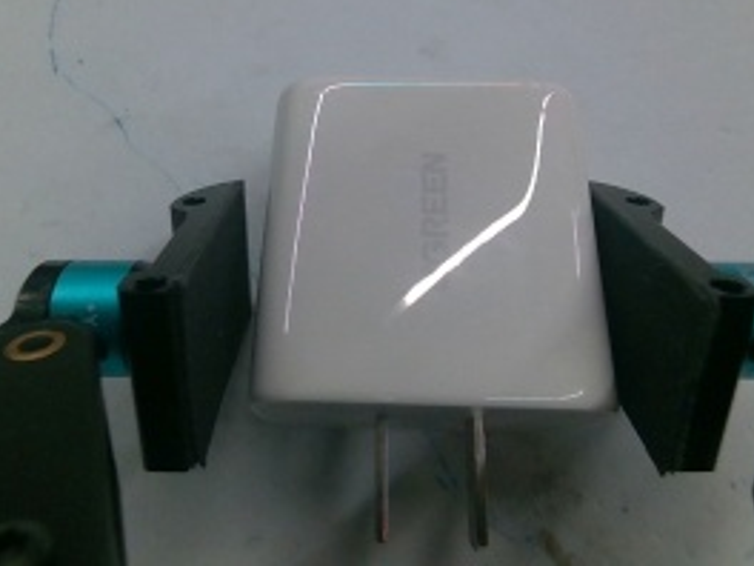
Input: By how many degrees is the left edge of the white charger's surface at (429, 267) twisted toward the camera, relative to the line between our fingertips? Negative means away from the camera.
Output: 0
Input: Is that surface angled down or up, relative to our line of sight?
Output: Up
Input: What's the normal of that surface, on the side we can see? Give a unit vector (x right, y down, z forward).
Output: x=0.03, y=-0.25, z=-0.97
